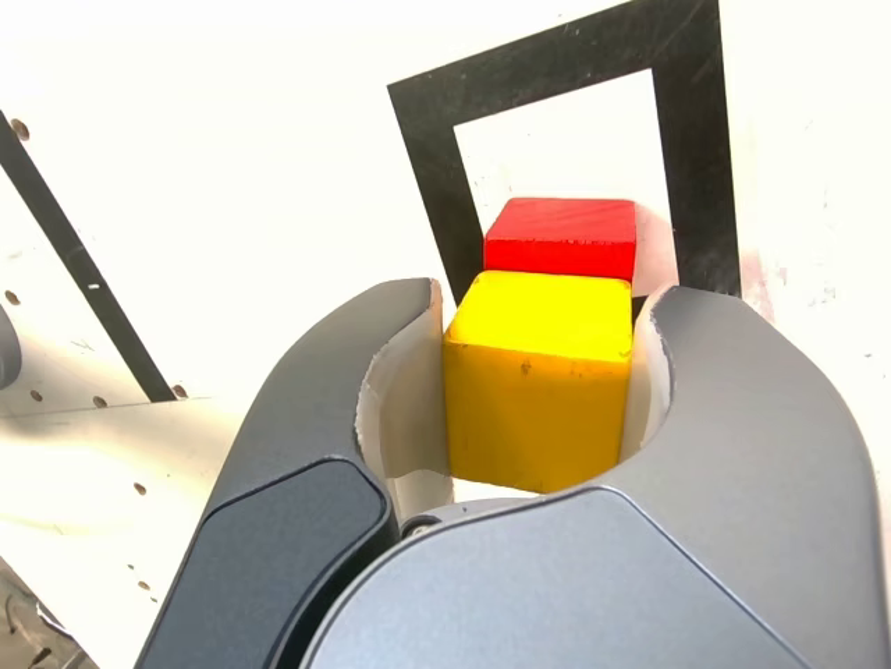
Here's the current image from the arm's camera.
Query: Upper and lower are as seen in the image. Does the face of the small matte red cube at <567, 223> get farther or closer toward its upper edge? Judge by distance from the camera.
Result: Farther
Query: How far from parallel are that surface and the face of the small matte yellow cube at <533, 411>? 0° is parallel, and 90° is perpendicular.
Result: 84 deg
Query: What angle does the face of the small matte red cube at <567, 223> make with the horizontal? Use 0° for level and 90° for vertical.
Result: 89 deg
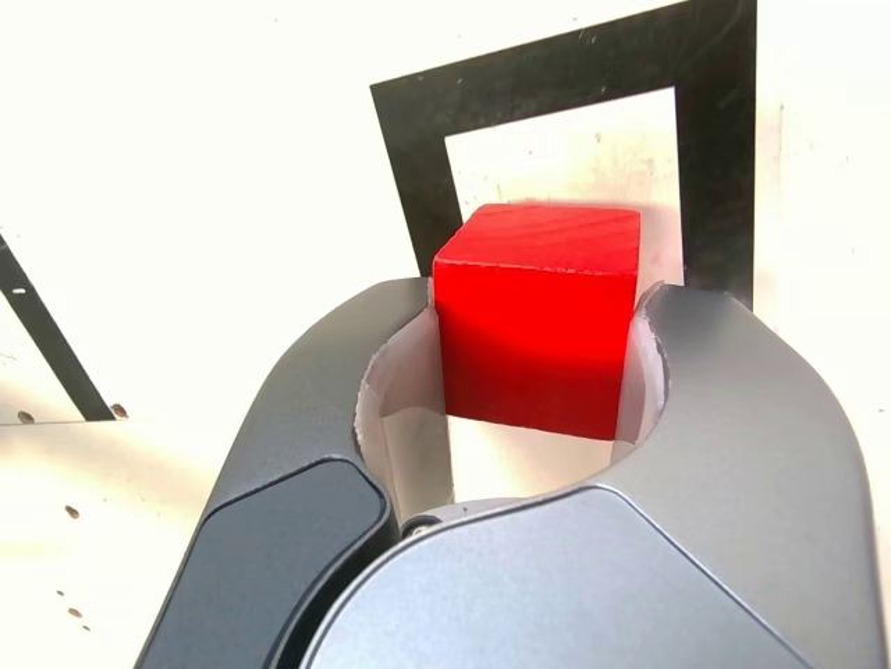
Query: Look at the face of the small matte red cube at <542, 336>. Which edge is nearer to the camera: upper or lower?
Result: The upper edge
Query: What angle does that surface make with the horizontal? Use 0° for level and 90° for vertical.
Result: 8 deg
